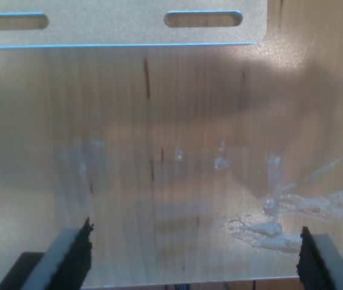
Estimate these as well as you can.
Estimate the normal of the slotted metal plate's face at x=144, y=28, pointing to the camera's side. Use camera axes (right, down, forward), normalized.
x=0.02, y=0.21, z=-0.98

